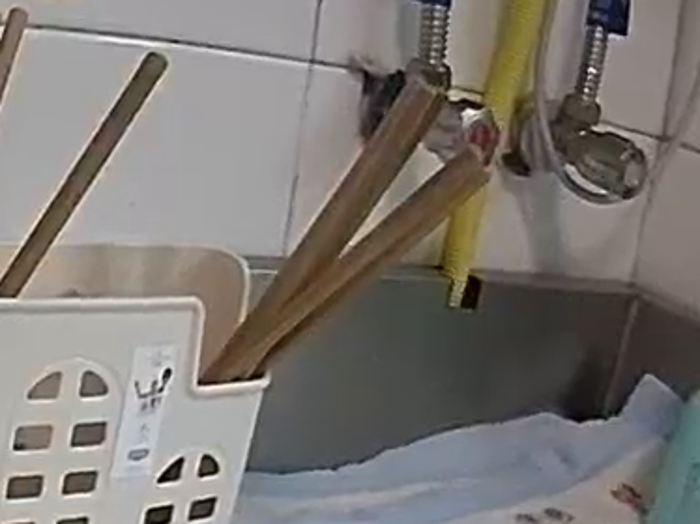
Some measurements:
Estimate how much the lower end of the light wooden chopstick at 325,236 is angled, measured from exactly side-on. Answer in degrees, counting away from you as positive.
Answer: 12
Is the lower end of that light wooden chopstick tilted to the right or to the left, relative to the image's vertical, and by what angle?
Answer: Left by 37°.
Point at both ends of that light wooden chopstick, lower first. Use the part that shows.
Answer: 210,385 and 435,85
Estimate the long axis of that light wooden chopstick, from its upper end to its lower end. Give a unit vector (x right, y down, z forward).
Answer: (-0.61, 0.76, 0.21)
